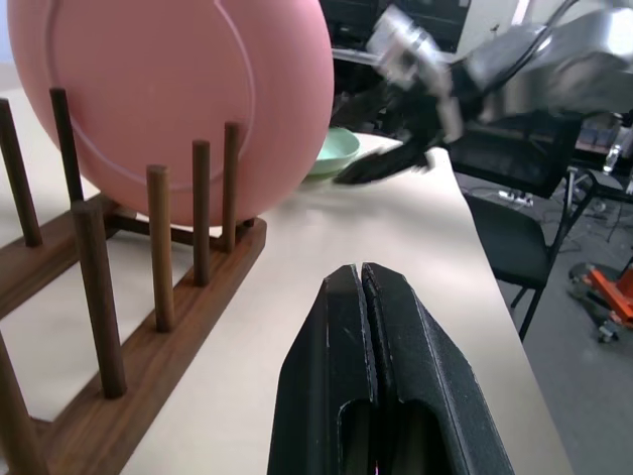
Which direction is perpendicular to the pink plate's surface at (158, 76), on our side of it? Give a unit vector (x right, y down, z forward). (-0.21, 0.49, -0.85)
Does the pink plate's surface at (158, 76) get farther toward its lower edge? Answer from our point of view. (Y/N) Y
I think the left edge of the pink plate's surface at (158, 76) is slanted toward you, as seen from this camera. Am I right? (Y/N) N
